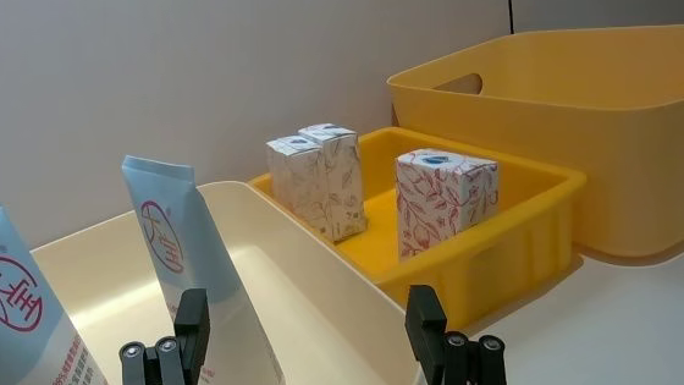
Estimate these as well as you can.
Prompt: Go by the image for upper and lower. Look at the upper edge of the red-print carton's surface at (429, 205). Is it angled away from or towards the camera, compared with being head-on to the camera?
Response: towards the camera

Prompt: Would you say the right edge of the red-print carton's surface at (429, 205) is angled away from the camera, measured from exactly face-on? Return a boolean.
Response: false

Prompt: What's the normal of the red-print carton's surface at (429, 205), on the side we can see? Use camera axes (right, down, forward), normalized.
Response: x=-0.79, y=0.34, z=-0.51

